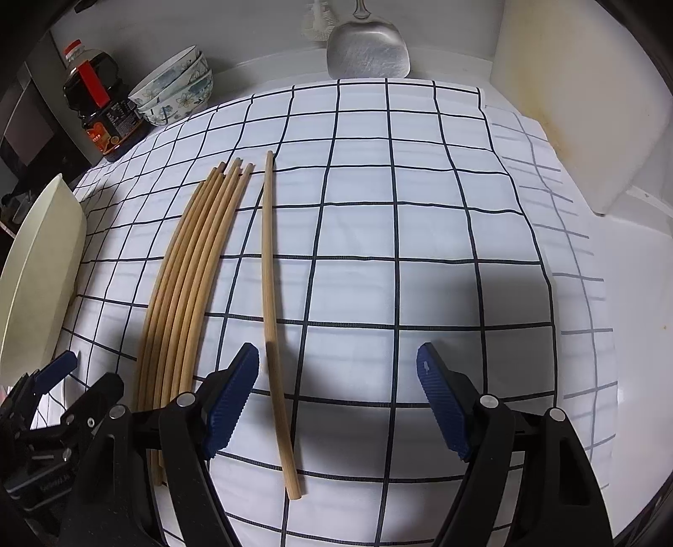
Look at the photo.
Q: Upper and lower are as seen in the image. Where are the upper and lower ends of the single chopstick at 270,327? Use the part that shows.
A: 269,150 and 294,500
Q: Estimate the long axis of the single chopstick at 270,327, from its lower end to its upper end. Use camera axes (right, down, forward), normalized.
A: [-0.15, -0.88, 0.46]
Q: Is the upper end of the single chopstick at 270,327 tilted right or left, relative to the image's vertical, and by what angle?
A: Left by 4 degrees.
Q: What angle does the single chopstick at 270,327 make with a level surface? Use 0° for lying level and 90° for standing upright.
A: 0 degrees.
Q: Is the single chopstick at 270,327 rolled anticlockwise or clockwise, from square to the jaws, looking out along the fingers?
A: Anticlockwise.
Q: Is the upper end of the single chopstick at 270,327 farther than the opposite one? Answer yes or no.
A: Yes.
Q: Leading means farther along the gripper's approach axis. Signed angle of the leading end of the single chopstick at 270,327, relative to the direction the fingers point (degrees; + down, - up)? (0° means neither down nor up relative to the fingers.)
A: -51
